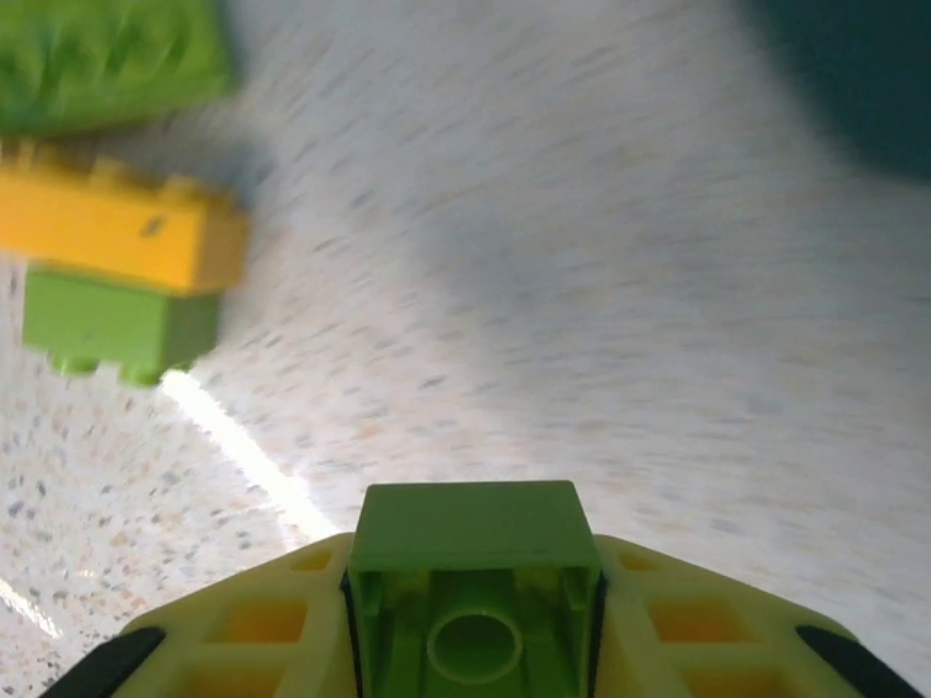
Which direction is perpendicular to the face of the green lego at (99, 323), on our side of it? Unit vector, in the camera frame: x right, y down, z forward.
[0.01, 0.17, -0.98]
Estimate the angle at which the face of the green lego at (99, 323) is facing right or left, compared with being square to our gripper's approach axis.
right by 1°
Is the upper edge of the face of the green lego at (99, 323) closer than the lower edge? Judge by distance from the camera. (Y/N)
Y
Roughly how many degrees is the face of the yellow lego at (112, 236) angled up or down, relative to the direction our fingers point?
up by 17°
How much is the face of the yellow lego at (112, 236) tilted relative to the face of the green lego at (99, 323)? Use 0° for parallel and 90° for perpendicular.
2°
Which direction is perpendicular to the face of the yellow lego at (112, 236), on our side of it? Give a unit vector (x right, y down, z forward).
[0.02, 0.14, -0.99]
